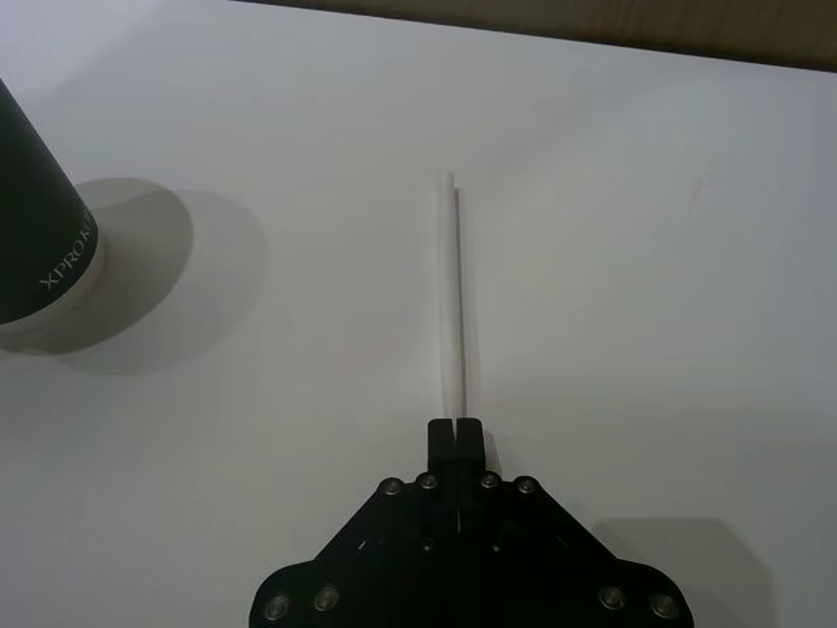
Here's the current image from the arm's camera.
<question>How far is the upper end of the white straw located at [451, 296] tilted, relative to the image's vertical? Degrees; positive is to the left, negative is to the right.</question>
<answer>2</answer>
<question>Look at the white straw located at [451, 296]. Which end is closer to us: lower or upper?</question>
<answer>Lower.</answer>
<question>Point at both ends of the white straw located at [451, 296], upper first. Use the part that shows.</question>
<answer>[447, 173] and [454, 418]</answer>
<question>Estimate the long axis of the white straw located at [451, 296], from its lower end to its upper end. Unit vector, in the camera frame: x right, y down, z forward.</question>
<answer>(0.01, -0.86, 0.51)</answer>
